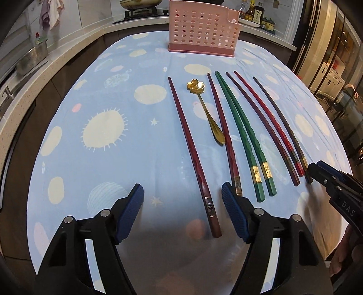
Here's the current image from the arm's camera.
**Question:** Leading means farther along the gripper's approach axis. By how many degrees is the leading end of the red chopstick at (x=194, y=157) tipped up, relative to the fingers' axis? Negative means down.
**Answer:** 44

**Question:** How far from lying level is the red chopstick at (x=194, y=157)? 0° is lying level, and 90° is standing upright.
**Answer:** 0 deg

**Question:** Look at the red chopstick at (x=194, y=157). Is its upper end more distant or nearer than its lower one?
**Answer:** More distant

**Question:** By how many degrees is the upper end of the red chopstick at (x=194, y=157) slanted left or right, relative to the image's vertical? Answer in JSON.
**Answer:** {"direction": "left", "degrees": 17}

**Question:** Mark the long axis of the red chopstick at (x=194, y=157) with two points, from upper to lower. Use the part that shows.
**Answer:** (x=168, y=76) and (x=217, y=237)

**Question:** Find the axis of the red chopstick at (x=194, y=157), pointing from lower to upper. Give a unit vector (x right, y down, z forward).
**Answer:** [-0.22, -0.84, 0.49]

